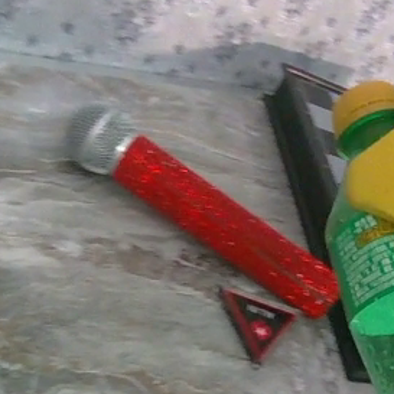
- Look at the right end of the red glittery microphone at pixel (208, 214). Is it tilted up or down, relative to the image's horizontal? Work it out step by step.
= Ends: right (333, 304); left (74, 118)
Result: Down
